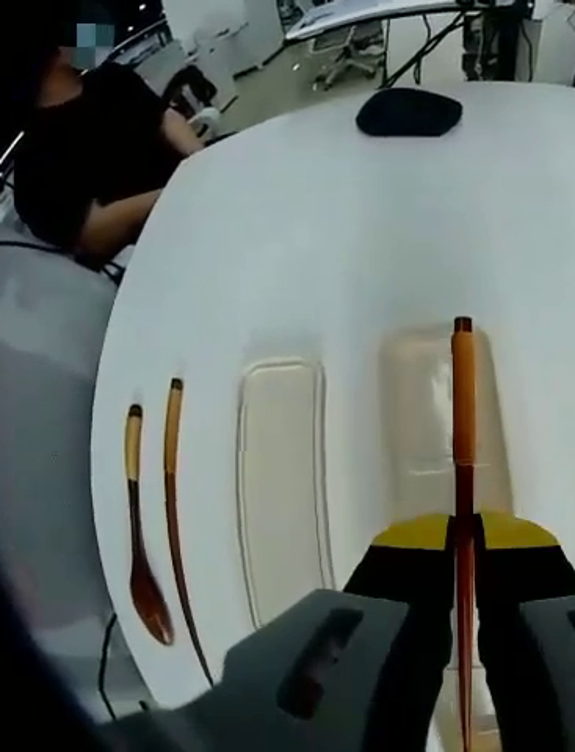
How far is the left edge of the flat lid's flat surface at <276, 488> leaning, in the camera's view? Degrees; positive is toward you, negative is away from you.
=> -31
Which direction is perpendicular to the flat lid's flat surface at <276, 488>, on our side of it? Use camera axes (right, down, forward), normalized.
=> [-0.46, -0.31, -0.83]
